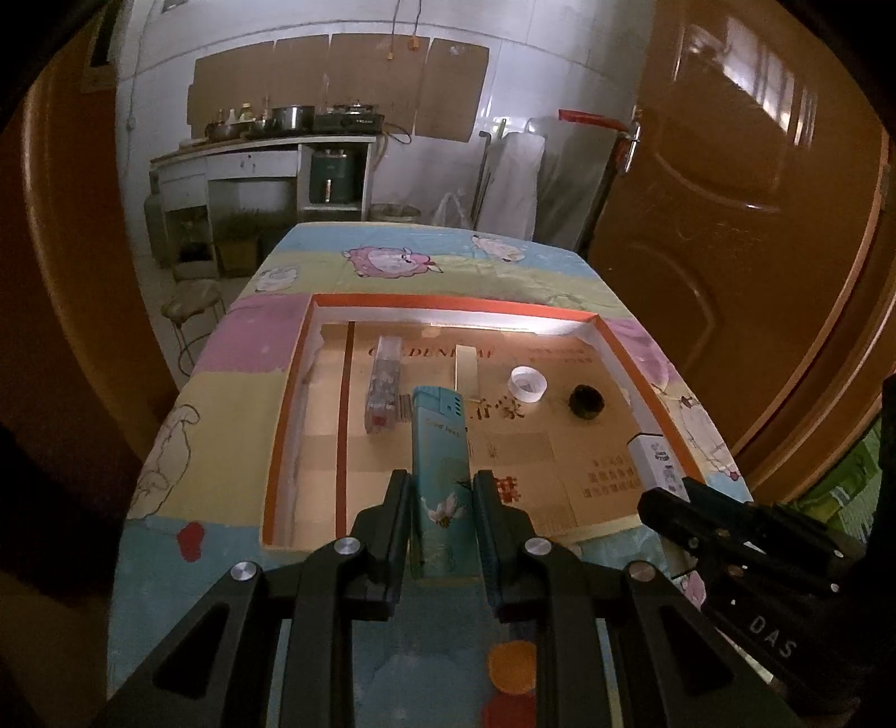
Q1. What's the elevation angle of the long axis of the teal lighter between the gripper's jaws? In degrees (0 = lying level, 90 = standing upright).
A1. 5 deg.

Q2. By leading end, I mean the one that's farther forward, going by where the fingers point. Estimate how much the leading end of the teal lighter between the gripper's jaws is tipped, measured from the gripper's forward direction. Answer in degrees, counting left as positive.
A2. 3

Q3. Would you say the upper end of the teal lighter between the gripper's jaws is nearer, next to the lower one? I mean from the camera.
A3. No.

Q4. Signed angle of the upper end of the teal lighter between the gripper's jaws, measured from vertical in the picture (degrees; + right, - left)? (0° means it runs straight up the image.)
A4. -3

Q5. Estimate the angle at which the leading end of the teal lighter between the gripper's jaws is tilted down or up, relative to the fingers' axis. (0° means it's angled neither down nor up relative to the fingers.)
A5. 35 deg up.

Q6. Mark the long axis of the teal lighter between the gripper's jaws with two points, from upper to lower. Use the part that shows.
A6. (437,385) and (447,578)

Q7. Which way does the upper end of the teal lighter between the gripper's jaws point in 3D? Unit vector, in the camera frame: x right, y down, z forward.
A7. (-0.06, -0.72, 0.69)

